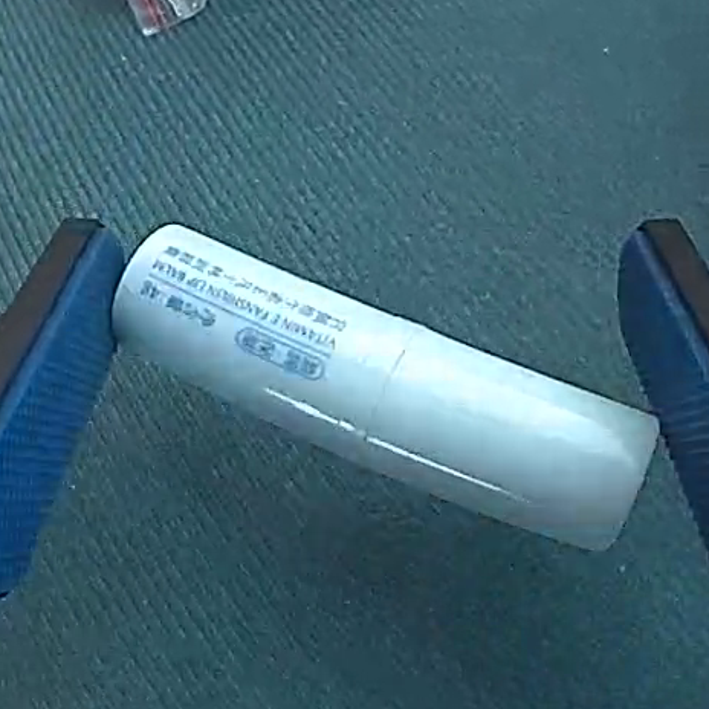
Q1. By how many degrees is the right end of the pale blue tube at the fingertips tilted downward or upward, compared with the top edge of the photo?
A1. Downward by 24°

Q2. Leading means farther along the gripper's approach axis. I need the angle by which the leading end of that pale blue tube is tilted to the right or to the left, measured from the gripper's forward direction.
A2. To the left by 67°

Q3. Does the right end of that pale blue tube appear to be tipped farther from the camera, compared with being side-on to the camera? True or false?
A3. False

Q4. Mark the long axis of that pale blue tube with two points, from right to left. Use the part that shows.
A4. x=637, y=499 and x=123, y=265

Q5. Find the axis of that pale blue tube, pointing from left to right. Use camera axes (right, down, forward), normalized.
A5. x=0.89, y=0.42, z=-0.17

